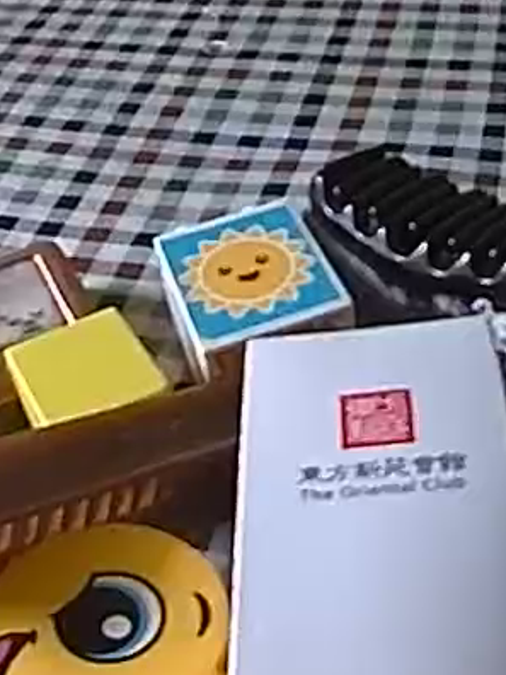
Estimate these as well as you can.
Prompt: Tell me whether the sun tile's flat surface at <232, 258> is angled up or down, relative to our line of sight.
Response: up

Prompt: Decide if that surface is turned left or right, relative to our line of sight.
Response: left

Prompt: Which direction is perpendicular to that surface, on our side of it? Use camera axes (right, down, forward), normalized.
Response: [-0.12, -0.69, -0.72]

